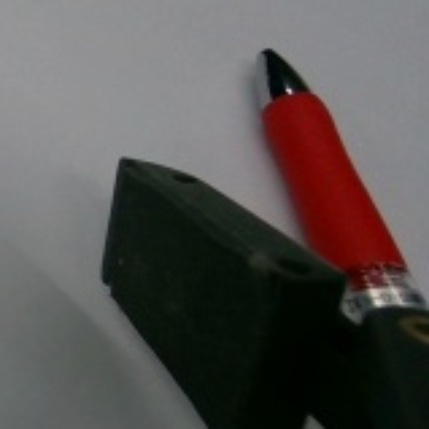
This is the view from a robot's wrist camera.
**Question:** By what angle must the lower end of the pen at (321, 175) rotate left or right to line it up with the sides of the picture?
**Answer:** Turn it 26° left

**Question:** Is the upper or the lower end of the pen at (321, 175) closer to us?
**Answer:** Lower

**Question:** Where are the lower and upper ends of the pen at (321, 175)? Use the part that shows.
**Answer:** (389, 315) and (262, 51)

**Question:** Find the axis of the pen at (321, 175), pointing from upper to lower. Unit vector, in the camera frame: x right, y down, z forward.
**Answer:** (0.22, 0.86, -0.46)

